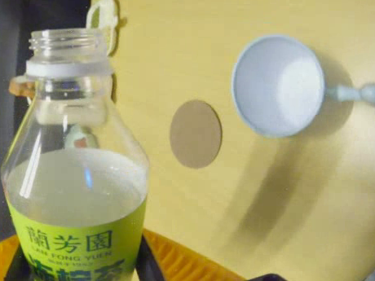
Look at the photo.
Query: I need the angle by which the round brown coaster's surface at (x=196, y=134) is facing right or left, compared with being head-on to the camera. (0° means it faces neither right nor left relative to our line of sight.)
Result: left by 49°
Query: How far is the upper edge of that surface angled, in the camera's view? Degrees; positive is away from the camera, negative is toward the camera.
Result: 5
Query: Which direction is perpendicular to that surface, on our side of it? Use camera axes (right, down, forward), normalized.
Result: (-0.78, -0.04, -0.63)
